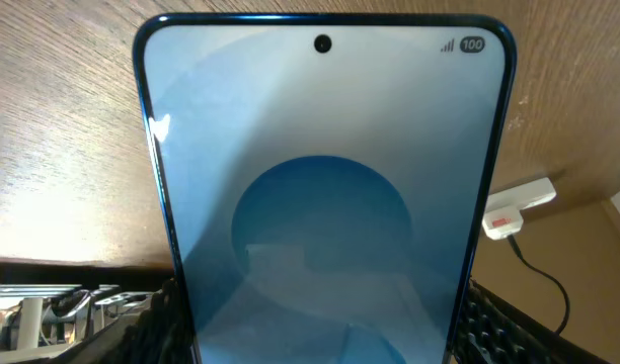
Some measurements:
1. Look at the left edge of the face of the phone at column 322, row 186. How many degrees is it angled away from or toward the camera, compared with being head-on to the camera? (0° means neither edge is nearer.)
away by 1 deg
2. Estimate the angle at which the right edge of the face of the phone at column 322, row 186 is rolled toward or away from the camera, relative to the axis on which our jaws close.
0 deg
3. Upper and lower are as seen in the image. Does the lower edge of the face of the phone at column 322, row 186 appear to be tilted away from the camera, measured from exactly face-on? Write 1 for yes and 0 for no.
1
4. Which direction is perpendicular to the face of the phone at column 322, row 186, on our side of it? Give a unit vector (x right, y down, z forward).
x=-0.05, y=0.37, z=-0.93
